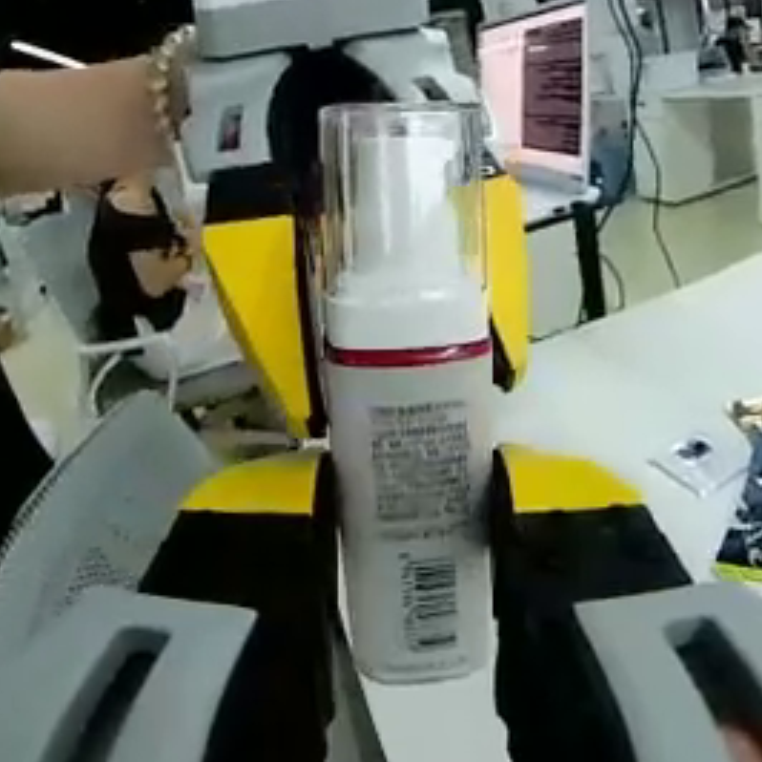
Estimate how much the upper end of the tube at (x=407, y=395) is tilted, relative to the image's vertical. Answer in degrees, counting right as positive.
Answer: -3
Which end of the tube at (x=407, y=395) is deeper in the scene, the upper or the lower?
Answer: the lower end
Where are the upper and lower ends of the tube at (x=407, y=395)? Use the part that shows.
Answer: (x=395, y=104) and (x=423, y=680)
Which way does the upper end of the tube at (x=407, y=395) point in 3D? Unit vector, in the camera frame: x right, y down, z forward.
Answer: x=-0.05, y=-0.97, z=-0.25
